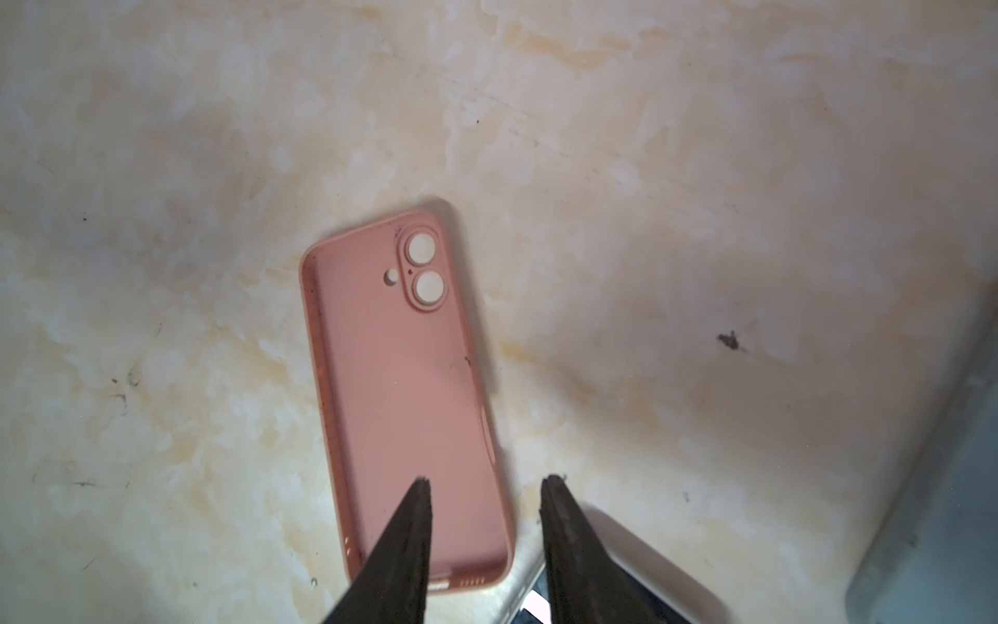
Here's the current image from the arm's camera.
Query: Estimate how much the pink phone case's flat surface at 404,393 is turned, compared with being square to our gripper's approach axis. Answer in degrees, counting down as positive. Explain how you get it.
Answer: Normal (right, down, forward): x=-0.15, y=-0.07, z=-0.99
Fingers: x=-0.02, y=-0.47, z=0.88
Result: -32
